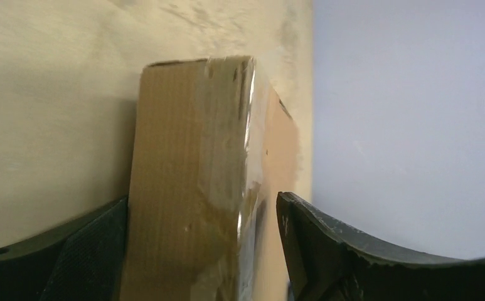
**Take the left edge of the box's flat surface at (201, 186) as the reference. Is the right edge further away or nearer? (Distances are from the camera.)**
nearer

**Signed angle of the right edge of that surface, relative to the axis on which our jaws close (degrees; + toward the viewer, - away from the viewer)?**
20

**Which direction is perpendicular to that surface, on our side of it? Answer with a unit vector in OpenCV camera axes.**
(-0.27, -0.08, -0.96)

